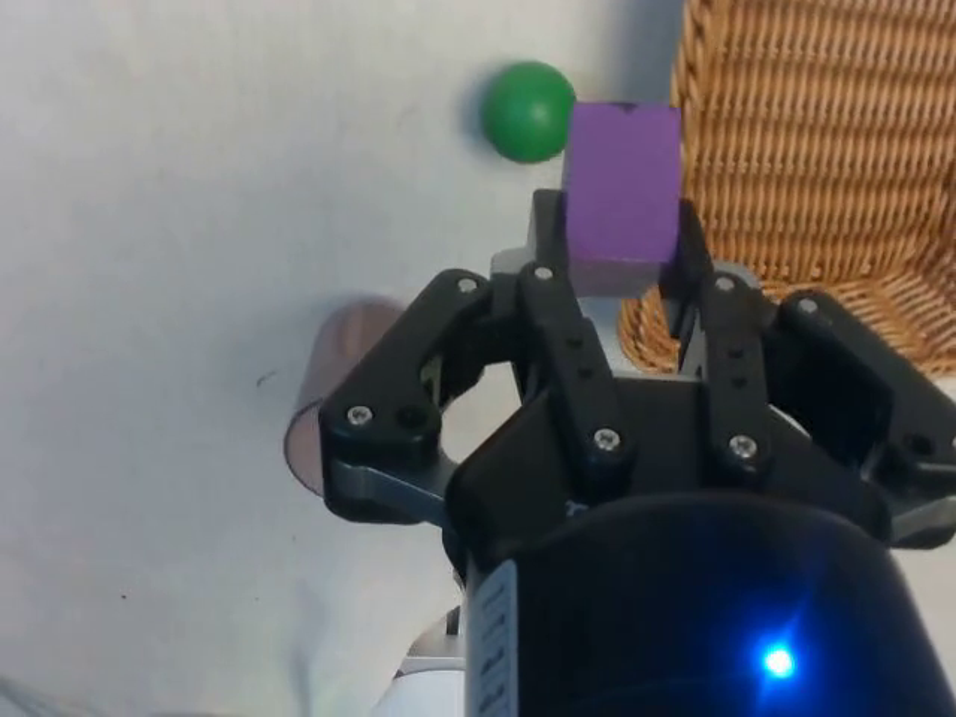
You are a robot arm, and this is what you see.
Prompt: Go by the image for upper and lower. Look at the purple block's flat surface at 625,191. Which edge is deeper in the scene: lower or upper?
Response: The upper edge.

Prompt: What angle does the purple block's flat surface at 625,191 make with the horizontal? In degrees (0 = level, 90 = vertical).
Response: 45°.

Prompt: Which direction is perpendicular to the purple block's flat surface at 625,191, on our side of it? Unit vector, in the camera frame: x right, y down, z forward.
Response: x=0.01, y=-0.20, z=-0.98

